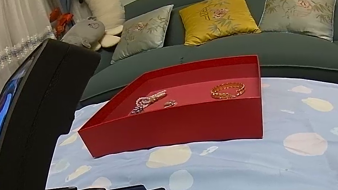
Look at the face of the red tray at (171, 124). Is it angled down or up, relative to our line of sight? down
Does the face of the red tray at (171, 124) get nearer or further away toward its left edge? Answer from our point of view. further away
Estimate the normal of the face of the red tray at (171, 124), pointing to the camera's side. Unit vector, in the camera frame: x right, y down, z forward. [-0.29, 0.40, -0.87]
